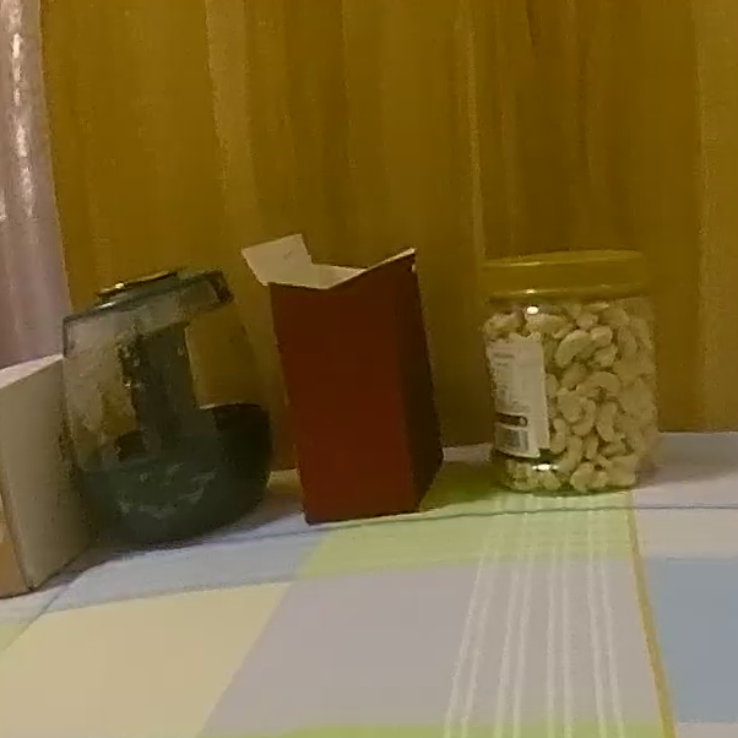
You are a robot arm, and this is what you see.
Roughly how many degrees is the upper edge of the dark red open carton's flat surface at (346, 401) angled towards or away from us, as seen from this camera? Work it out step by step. Normal (right, down, forward): [-0.19, 0.18, -0.97]
Result: 13° towards us
